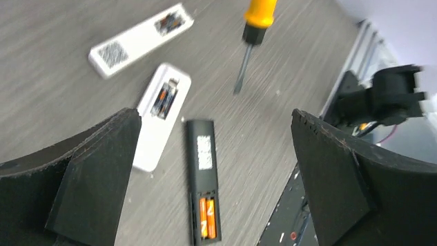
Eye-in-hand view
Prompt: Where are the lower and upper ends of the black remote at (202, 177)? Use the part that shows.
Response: (208, 245) and (196, 118)

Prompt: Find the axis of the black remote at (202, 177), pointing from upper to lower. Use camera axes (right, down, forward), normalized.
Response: (0.11, 0.99, -0.10)

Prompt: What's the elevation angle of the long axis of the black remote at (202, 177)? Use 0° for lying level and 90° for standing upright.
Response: 2 degrees

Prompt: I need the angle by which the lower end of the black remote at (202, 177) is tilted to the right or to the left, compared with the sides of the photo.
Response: right by 5 degrees

